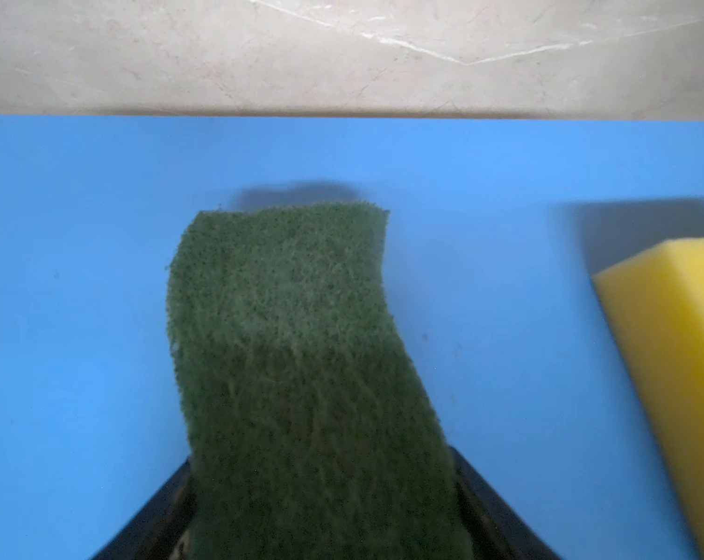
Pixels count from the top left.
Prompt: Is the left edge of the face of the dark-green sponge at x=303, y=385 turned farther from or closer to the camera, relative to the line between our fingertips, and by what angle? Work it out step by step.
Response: Normal (right, down, forward): x=0.09, y=-0.36, z=-0.93
Line between the fingertips: x=1.00, y=0.00, z=0.09
Result: 1 degree closer

